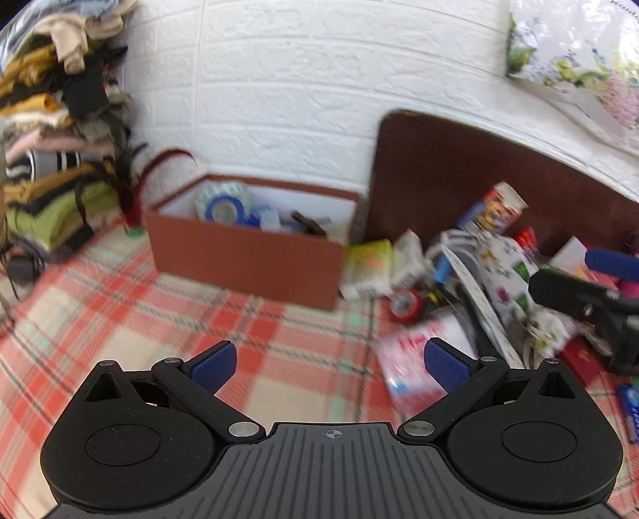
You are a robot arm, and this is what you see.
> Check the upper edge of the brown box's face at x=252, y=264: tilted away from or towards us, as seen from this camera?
towards
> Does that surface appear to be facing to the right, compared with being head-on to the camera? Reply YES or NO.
NO
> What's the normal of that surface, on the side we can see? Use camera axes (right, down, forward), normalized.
[-0.21, 0.55, -0.81]
